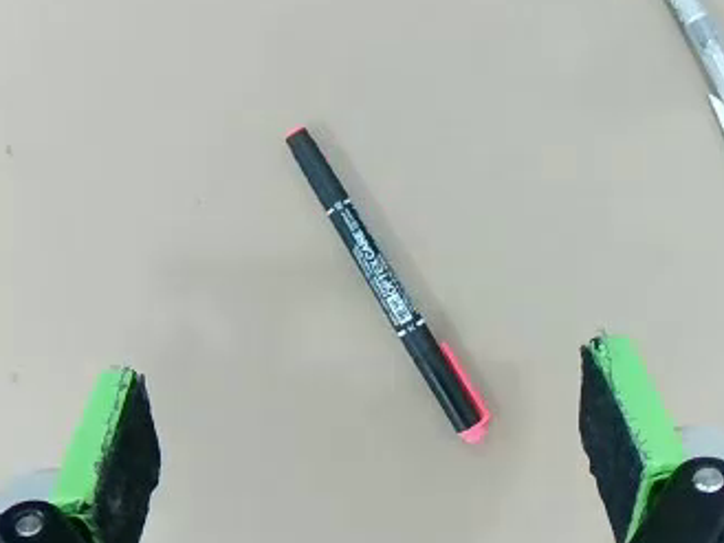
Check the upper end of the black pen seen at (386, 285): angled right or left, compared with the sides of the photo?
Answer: Left
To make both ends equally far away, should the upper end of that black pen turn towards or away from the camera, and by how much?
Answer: Turn it 2 degrees away from the camera
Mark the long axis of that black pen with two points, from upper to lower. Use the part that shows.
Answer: (292, 132) and (481, 437)
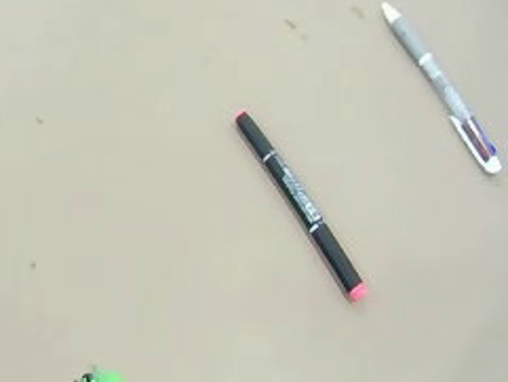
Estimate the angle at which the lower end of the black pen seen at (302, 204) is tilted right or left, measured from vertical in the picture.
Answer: 33 degrees right
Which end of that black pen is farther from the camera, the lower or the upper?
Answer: The upper end
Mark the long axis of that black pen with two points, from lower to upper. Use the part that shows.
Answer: (361, 298) and (238, 113)
